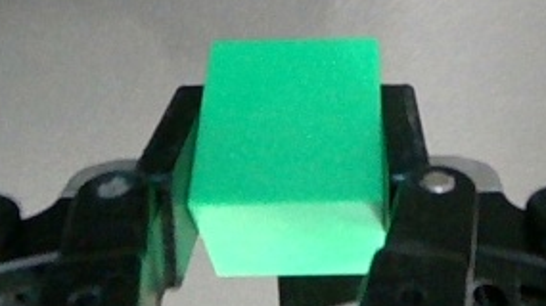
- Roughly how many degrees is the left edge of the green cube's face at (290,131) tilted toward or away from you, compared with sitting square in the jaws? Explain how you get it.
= Normal (right, down, forward): x=-0.08, y=-0.46, z=-0.88
Line between the fingertips: x=1.00, y=0.00, z=-0.10
Result: 0°.
